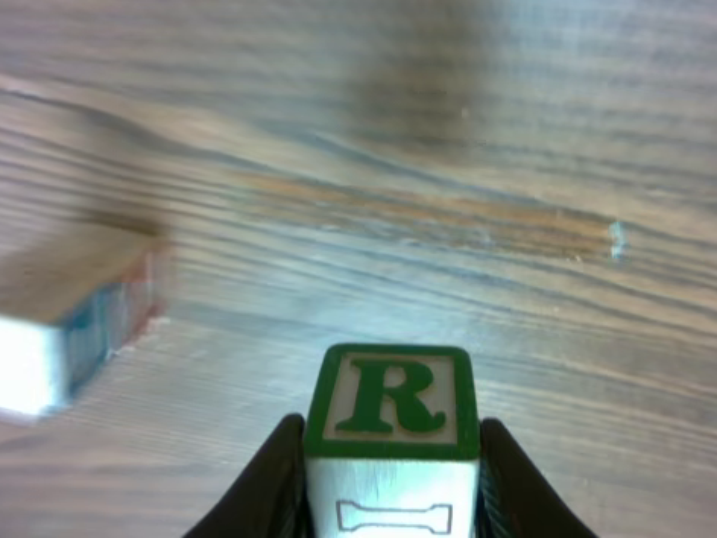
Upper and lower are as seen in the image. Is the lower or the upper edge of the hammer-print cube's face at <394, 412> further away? the upper edge
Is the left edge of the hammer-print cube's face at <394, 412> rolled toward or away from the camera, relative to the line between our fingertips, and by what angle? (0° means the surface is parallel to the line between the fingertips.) away from the camera by 1 deg
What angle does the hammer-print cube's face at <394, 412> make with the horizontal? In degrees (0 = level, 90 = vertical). 88 deg
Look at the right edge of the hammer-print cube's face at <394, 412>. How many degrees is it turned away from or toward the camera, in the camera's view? toward the camera by 2 deg
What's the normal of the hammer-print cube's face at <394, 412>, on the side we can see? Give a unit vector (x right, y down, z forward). x=-0.06, y=-0.86, z=-0.50
